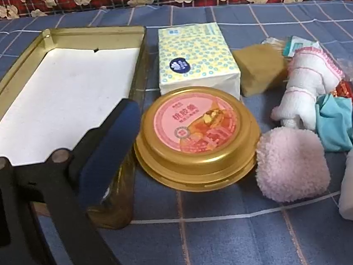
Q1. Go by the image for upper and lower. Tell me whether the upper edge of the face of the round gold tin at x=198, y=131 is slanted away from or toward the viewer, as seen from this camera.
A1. Away from the viewer.

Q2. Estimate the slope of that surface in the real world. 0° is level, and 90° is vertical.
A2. 1°.

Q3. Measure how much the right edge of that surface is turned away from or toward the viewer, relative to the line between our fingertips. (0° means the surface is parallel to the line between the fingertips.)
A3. Away from the viewer by 3°.

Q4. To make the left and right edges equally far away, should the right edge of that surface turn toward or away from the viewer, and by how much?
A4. Turn it away from the viewer by 4°.

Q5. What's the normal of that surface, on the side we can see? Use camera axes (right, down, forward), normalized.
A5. x=-0.11, y=-0.64, z=-0.76

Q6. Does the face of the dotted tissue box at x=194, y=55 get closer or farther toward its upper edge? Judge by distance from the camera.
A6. Farther.

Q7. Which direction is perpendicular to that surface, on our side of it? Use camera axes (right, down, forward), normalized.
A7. x=-0.14, y=-0.61, z=-0.78

